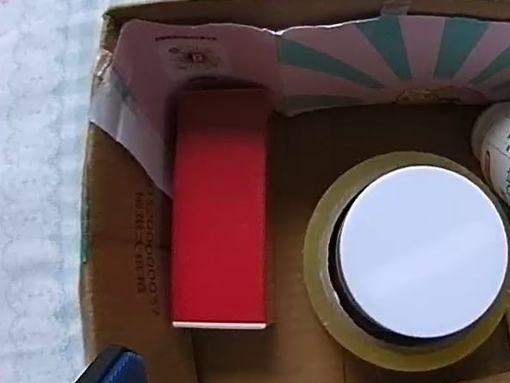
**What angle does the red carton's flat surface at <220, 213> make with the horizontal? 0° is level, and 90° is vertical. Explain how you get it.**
Normal (right, down, forward): (-0.11, -0.19, -0.97)
Up: (-0.13, -0.19, -0.97)
Result: 1°

